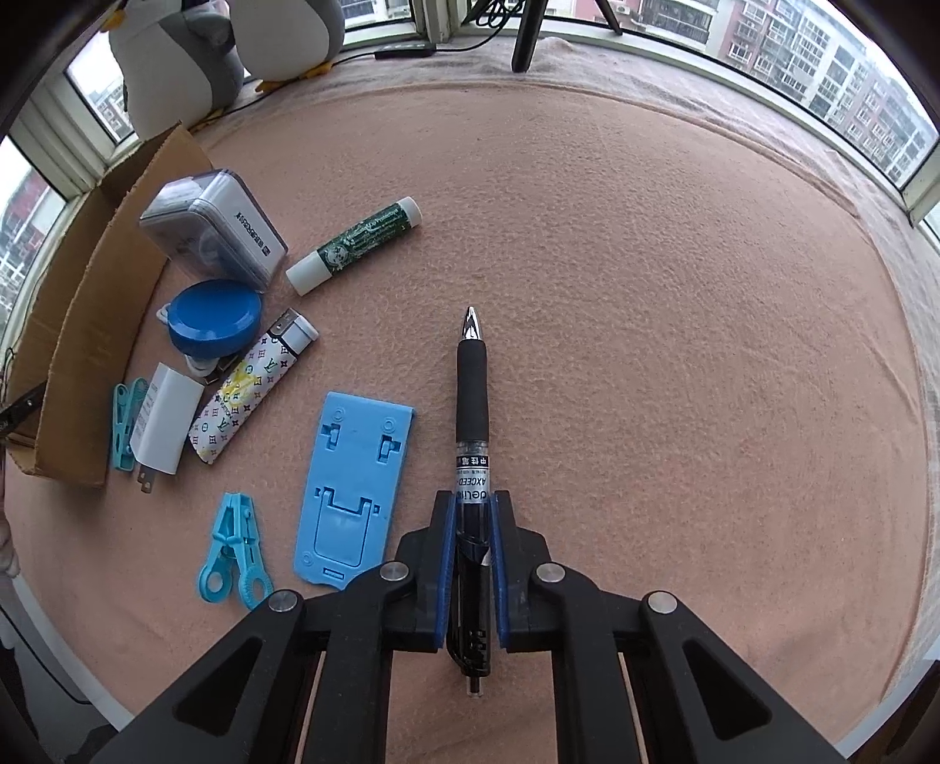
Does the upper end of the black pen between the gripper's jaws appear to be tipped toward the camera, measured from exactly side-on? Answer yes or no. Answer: no
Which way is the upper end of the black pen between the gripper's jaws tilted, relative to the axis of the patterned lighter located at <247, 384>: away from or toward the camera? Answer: away
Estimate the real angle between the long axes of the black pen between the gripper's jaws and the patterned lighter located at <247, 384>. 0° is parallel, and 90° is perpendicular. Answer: 42 degrees
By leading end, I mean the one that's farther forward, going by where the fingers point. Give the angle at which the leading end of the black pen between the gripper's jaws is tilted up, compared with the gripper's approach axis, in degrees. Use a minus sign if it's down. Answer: 50
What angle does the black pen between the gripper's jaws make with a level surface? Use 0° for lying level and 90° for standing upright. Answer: 10 degrees
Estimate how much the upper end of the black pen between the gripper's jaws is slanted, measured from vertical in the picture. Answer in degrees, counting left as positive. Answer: 0
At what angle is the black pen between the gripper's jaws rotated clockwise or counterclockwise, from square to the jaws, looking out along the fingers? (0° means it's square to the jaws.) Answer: 0 degrees
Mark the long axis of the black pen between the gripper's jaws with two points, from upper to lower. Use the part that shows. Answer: <471, 307> and <472, 696>
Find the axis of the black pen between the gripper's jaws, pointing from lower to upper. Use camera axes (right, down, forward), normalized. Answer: [0.00, -0.88, 0.48]
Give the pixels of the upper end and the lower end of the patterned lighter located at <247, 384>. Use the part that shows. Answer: <305, 318> and <196, 455>
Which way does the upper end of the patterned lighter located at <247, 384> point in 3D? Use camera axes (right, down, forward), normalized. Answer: [0.65, -0.73, 0.21]
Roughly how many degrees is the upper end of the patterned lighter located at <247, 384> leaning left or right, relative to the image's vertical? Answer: 38 degrees right
